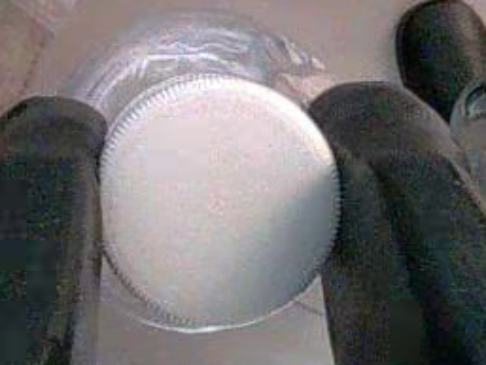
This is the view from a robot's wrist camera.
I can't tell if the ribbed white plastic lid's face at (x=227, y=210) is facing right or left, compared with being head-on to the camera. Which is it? Right
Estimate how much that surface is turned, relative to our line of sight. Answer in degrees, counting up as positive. -26
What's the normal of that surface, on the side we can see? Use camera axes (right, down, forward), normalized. x=0.18, y=0.40, z=-0.90
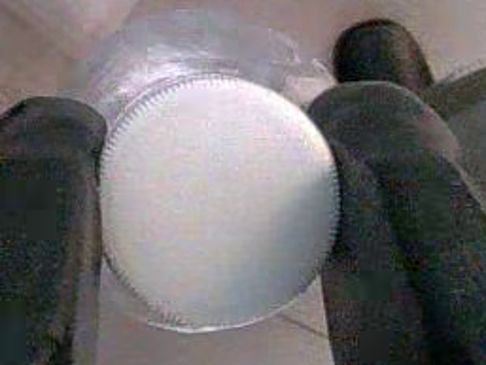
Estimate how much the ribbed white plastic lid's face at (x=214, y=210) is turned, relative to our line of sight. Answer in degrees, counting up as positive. -15
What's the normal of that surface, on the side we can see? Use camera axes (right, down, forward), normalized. x=0.02, y=0.22, z=-0.97
